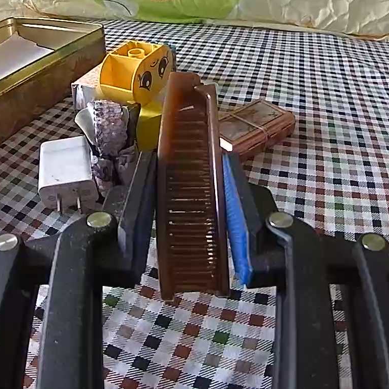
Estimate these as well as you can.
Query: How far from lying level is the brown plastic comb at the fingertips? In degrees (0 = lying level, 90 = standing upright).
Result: 23 degrees
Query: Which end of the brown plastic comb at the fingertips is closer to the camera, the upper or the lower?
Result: the lower end
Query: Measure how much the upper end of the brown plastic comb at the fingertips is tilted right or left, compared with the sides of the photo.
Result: 1 degree left
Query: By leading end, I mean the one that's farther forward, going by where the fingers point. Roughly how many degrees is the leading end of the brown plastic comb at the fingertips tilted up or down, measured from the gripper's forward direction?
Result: 35 degrees up
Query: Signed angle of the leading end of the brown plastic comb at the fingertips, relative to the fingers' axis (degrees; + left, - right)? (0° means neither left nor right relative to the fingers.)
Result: 1
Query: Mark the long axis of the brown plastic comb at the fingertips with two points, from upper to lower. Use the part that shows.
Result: <188, 72> and <192, 300>
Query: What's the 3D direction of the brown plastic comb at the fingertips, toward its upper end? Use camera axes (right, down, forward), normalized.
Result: (-0.03, -0.95, 0.32)
